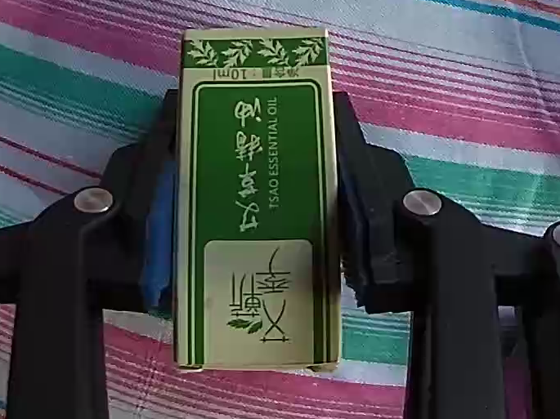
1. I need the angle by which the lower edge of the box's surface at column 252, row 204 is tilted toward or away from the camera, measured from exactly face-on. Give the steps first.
Normal (right, down, forward): (0.02, -0.07, -1.00)
Result: toward the camera by 5°
